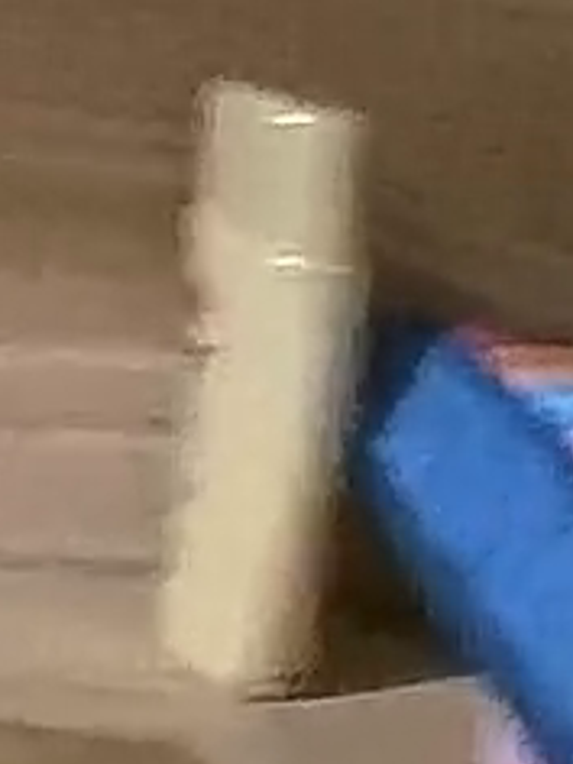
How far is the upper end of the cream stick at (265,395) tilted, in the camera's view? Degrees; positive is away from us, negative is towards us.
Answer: -17
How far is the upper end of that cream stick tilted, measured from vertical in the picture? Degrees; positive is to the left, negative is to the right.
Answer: -6
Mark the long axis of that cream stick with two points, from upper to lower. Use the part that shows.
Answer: (287,91) and (227,699)
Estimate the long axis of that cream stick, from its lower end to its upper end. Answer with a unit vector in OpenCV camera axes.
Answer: (0.16, -0.95, -0.28)
